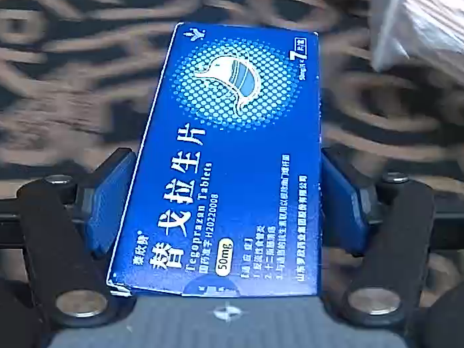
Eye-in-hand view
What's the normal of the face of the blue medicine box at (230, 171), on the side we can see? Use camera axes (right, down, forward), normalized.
(0.00, -0.54, -0.84)
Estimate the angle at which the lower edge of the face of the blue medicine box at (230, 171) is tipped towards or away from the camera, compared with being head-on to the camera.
33° towards
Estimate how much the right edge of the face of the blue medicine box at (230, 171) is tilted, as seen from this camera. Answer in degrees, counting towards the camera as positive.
0
